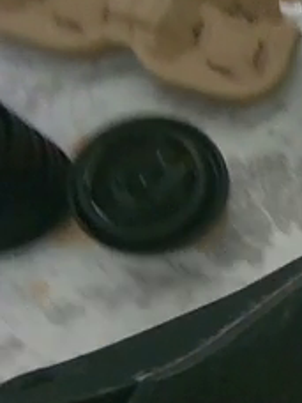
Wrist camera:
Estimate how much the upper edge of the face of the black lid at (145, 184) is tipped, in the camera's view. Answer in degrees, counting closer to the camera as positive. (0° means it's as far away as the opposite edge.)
-13
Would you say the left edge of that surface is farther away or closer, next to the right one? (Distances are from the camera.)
Farther away.
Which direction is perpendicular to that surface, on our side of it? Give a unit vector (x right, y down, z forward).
[-0.25, -0.20, -0.95]
